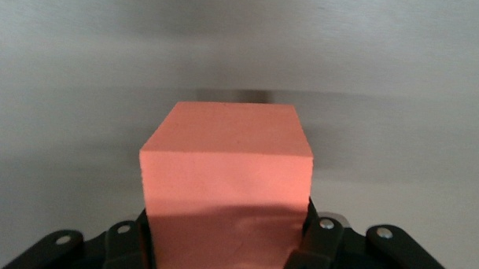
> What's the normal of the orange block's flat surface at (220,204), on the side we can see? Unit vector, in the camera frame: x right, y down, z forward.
[-0.03, 0.42, -0.91]
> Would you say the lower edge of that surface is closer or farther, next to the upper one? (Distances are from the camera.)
Farther
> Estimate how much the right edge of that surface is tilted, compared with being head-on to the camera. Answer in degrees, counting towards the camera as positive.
6
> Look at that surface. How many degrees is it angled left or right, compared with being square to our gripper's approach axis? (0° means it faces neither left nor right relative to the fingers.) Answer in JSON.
{"direction": "none", "degrees": 0}
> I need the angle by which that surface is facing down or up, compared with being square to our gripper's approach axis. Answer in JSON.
{"direction": "down", "degrees": 8}
